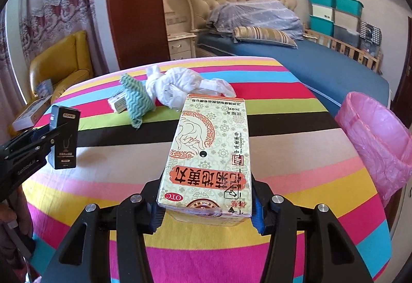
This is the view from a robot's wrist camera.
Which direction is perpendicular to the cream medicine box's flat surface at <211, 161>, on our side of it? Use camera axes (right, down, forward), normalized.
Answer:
(0.03, -0.57, -0.82)
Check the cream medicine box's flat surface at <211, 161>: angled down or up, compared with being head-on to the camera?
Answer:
Up.
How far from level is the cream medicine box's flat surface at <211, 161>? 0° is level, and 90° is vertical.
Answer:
10°.
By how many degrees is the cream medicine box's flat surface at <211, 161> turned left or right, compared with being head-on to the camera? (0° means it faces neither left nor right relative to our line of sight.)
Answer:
Right by 4°.
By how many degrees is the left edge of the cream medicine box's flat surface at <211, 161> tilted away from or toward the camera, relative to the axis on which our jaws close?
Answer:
Toward by 2°.
